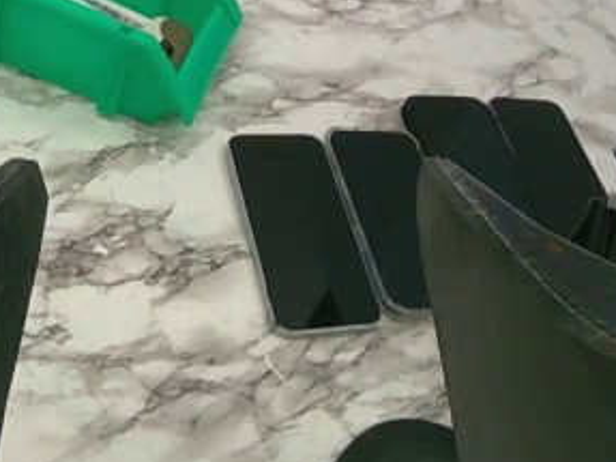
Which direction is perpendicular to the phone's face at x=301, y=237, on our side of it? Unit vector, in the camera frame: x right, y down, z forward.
x=0.31, y=-0.56, z=-0.77
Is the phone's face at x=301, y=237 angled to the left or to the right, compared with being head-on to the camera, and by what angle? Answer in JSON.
{"direction": "right", "degrees": 22}
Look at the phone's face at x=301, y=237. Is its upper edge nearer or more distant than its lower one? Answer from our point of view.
more distant
